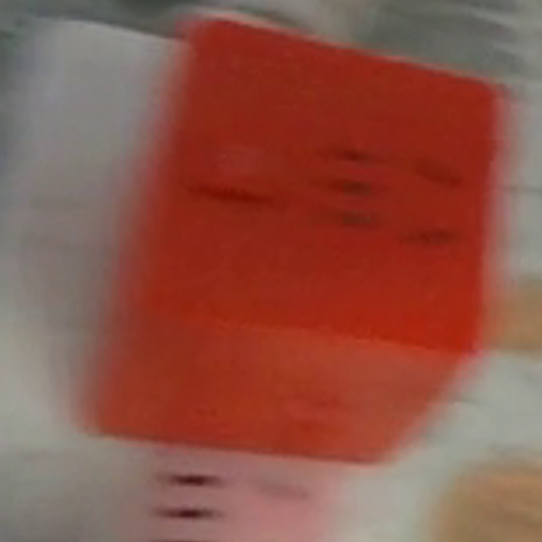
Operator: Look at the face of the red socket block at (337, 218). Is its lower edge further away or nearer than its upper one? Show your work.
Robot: Normal (right, down, forward): [0.20, -0.39, -0.90]
Result: nearer
